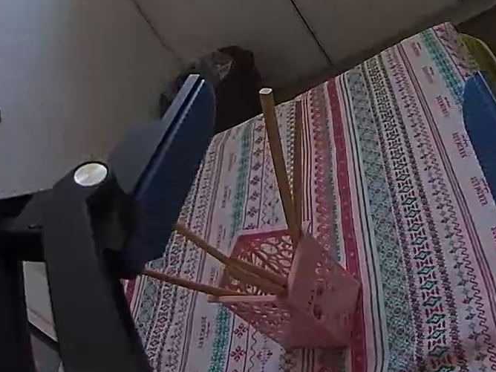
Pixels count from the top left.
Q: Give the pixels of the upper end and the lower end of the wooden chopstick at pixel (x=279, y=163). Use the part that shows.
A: (x=264, y=88) and (x=295, y=237)
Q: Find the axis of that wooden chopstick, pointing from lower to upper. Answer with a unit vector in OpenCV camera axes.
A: x=-0.18, y=-0.76, z=-0.63
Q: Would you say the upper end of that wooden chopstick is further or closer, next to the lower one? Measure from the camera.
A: closer
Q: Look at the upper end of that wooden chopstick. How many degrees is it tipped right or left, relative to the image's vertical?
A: 12° left
